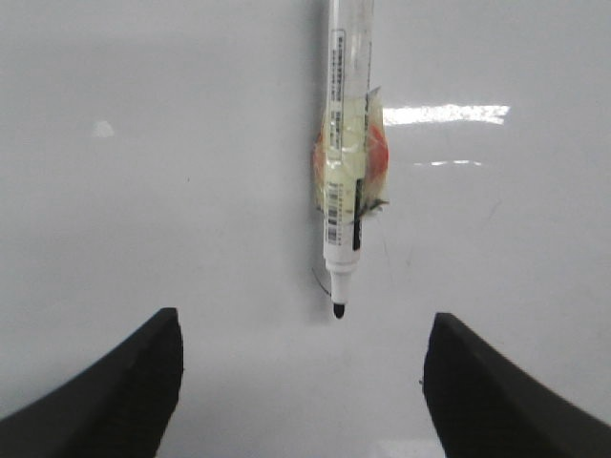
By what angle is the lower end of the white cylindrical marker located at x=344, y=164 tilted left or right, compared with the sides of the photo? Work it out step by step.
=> Ends: lower x=337, y=317; upper x=352, y=0
Result: Left by 3 deg.
